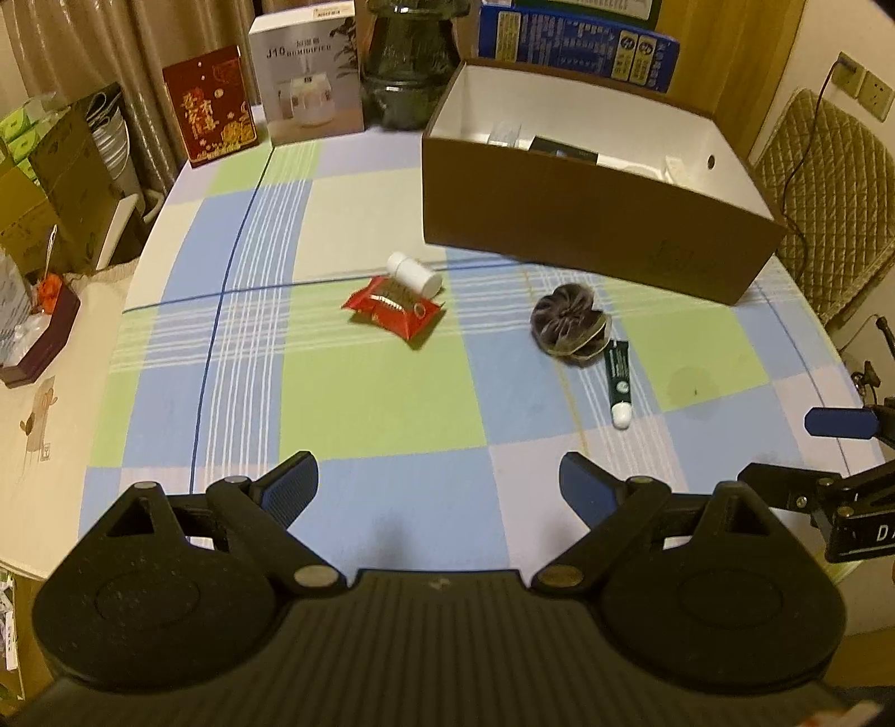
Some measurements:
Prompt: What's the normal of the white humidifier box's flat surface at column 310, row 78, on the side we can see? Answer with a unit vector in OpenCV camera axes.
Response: (0.20, 0.84, -0.50)

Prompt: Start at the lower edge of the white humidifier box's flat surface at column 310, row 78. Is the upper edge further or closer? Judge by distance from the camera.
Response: Closer.

